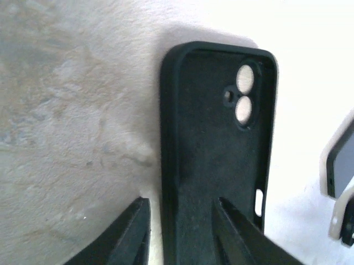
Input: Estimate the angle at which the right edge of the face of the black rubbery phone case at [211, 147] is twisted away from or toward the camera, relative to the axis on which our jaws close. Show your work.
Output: Normal (right, down, forward): [0.60, 0.17, -0.78]
Line between the fingertips: [1.00, -0.01, -0.02]
Result: 38 degrees away
